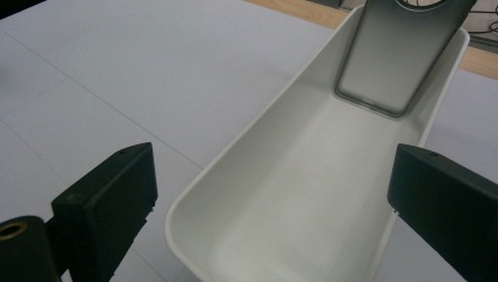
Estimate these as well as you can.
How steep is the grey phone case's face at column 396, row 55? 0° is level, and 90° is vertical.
75 deg
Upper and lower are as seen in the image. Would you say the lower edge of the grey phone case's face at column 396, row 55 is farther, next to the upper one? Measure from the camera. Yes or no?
Yes
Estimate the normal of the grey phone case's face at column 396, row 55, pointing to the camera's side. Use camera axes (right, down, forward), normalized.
(-0.51, 0.54, -0.67)
